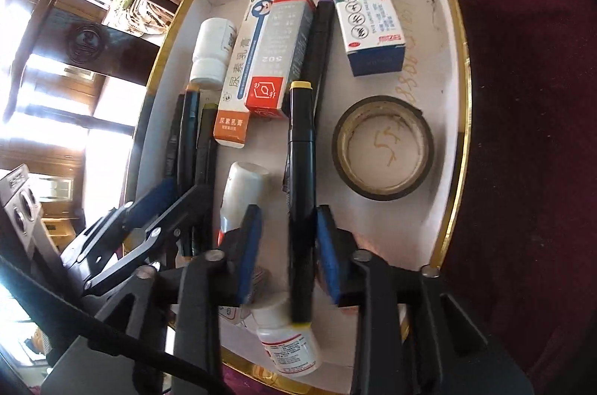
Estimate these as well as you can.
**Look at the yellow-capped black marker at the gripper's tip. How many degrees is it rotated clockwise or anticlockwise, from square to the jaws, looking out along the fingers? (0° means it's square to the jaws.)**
0 deg

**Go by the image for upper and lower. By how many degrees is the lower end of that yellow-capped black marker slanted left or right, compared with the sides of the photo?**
0 deg

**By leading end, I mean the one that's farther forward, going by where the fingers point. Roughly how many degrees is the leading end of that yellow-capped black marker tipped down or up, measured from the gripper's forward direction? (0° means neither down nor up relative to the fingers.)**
68 deg up

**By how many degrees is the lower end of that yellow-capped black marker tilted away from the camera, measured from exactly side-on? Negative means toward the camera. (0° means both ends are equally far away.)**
5

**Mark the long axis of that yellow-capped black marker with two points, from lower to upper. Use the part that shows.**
301,326 and 301,80

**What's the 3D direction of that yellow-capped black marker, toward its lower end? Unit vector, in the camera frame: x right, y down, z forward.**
x=0.00, y=1.00, z=0.04

